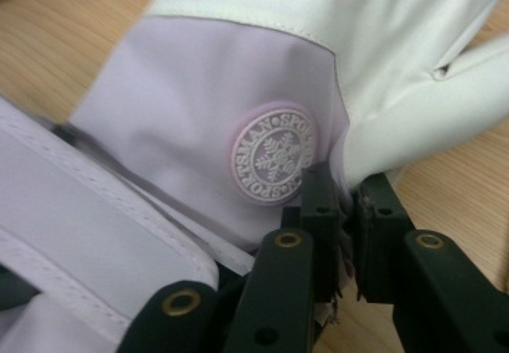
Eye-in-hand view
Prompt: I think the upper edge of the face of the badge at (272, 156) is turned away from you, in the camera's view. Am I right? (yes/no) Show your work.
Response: Normal (right, down, forward): [0.33, 0.48, -0.81]
Result: no

